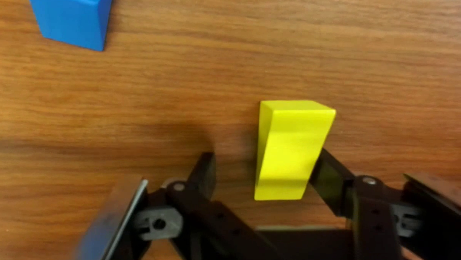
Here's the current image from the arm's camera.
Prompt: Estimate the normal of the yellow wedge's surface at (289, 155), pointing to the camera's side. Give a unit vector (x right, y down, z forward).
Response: [0.01, 0.51, -0.86]

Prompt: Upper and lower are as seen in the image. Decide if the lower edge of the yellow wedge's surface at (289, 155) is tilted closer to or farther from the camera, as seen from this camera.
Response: farther

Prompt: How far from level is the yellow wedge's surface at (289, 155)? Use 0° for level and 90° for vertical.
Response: 16 degrees

